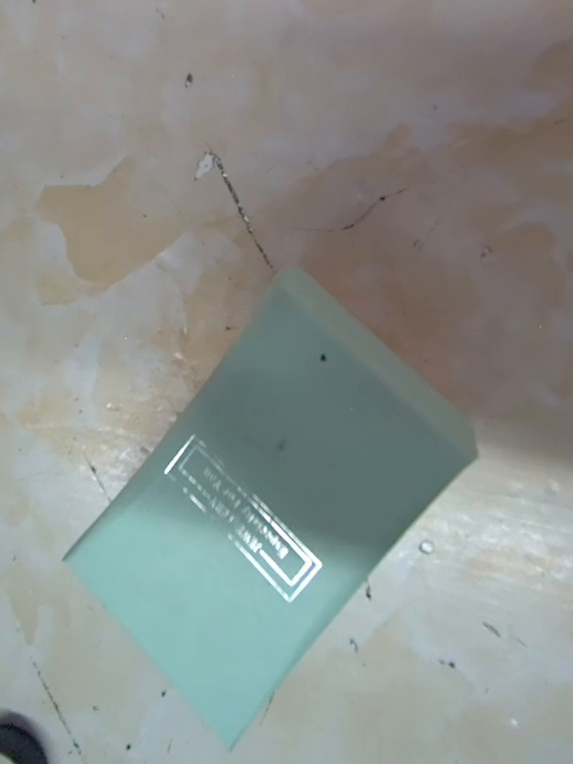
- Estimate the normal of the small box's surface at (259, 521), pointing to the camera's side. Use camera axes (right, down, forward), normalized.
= x=-0.22, y=0.26, z=-0.94
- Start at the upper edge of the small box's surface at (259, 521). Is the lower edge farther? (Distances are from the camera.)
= Yes.
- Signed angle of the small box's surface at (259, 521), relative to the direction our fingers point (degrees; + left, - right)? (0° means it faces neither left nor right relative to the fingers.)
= 14
